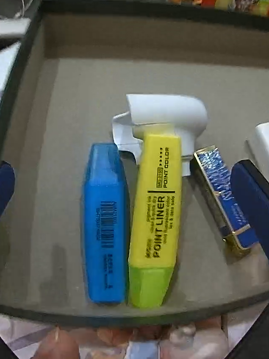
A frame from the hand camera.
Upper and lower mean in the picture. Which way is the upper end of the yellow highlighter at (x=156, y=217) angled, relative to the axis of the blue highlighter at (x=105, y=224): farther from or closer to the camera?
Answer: closer
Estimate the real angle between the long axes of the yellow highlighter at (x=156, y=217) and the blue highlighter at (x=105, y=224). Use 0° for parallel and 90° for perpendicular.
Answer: 18 degrees
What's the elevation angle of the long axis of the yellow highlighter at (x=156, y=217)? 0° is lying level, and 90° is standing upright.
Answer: 23 degrees
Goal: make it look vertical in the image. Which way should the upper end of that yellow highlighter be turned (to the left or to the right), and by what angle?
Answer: turn it left by 6 degrees
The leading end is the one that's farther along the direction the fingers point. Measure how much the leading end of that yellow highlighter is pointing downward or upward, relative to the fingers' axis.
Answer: up by 56 degrees
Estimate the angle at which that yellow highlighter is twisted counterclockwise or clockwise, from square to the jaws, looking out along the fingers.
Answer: CW by 7 degrees
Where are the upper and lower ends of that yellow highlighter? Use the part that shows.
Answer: (x=164, y=123) and (x=143, y=308)
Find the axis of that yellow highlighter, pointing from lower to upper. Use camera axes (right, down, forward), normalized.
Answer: x=0.10, y=-1.00, z=-0.01
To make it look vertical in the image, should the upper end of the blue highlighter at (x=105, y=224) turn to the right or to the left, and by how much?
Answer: turn it right by 1 degree
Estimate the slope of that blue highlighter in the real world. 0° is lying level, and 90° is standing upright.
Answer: 6 degrees
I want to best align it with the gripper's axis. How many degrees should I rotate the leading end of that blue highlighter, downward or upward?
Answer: turn it down by 39 degrees
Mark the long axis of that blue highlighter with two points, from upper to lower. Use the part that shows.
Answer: (x=105, y=142) and (x=107, y=304)
